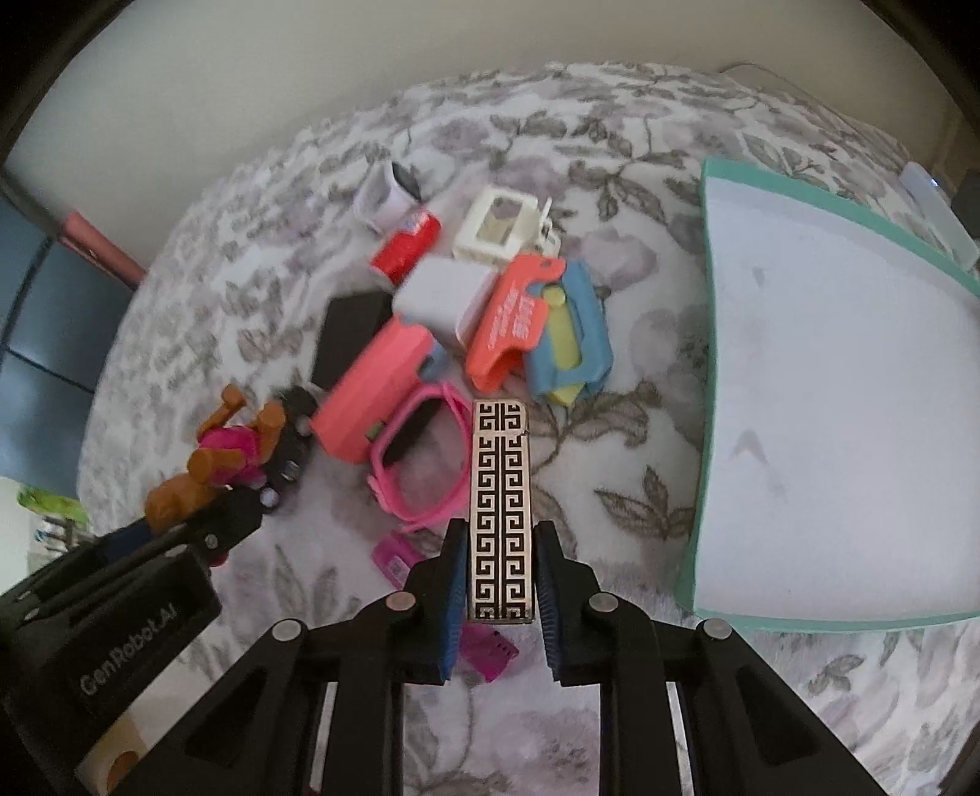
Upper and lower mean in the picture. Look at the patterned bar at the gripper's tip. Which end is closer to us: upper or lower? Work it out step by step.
Ends: upper (x=501, y=398); lower (x=497, y=623)
Axis, lower to upper (right, down, forward): (0.03, -0.78, 0.63)
Result: the lower end
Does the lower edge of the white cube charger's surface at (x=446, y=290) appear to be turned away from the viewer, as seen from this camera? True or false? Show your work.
Normal (right, down, forward): (-0.26, -0.35, -0.90)
Result: false
